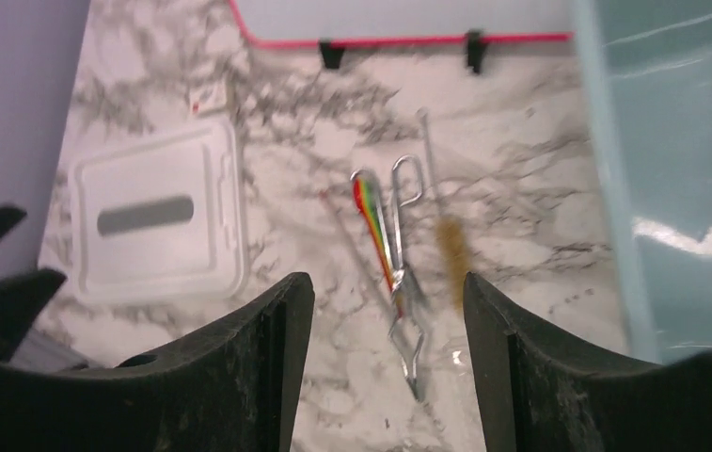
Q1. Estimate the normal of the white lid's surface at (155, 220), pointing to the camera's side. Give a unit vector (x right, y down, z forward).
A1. (-0.45, -0.05, -0.89)

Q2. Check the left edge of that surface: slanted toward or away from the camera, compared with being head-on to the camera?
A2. away

